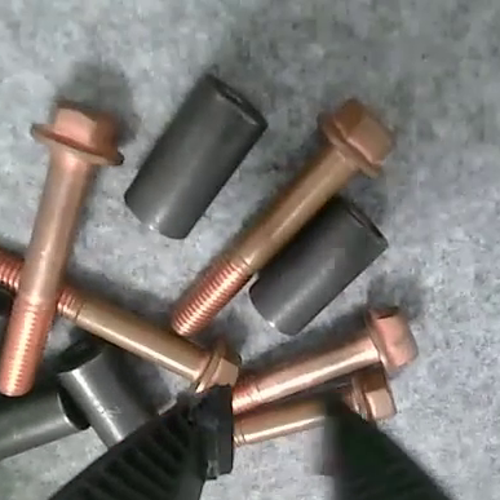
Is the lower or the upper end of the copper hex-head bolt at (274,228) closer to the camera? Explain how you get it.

Ends: lower (175,330); upper (378,119)
Axis, upper to lower (right, down, forward): x=-0.65, y=0.67, z=0.36
Result: The upper end

